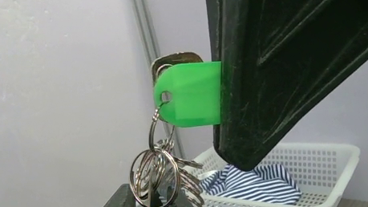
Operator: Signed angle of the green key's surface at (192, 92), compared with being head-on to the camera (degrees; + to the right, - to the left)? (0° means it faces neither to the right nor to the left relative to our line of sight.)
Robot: 20
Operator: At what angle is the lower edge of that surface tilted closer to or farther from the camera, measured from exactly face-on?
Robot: 5 deg closer to the camera.
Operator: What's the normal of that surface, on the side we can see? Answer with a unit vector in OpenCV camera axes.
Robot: (0.32, -0.06, -0.94)
